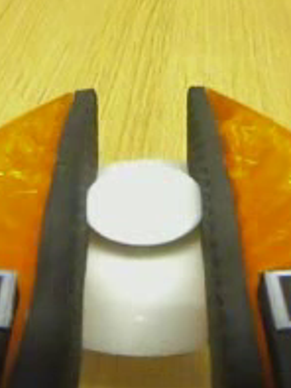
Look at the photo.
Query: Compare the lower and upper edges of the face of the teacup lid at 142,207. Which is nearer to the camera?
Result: lower
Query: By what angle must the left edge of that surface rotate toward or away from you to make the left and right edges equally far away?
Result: turn it 1° toward me
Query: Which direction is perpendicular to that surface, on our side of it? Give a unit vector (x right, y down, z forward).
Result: [-0.02, -0.66, -0.76]
